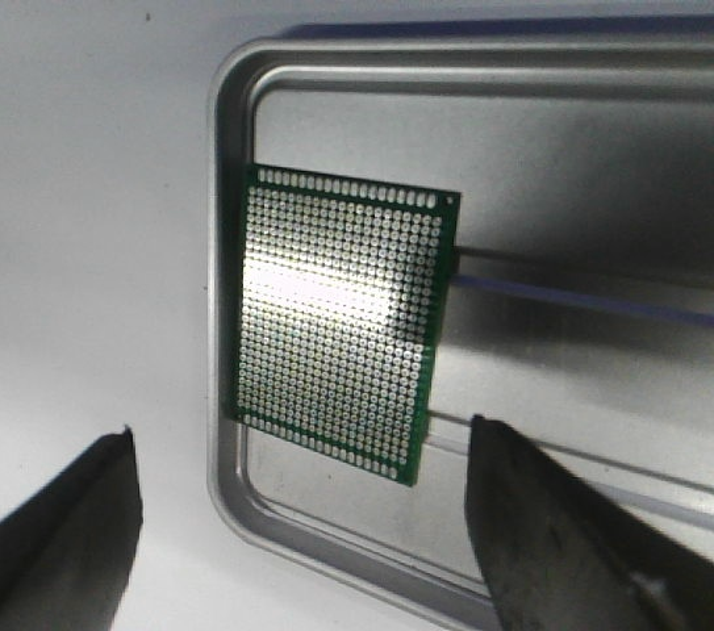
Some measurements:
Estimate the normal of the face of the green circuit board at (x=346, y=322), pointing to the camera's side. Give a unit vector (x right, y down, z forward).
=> x=-0.42, y=0.26, z=-0.87
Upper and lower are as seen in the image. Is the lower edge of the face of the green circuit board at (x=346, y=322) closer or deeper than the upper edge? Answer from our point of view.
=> Deeper.
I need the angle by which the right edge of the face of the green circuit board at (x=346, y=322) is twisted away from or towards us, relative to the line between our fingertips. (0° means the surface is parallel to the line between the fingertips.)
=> 30° towards us.
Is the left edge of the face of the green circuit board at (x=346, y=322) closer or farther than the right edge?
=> Farther.
